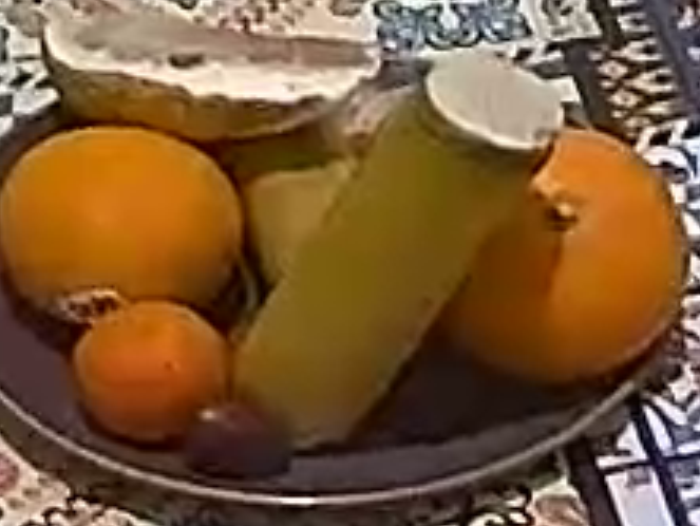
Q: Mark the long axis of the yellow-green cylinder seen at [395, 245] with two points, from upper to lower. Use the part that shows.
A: [516, 59] and [270, 426]
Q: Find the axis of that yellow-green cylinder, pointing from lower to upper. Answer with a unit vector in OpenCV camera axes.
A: [0.45, -0.73, -0.51]
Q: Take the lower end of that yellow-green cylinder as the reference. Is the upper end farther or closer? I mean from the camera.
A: Closer
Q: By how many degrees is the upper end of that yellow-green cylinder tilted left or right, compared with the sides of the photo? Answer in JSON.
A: {"direction": "right", "degrees": 34}
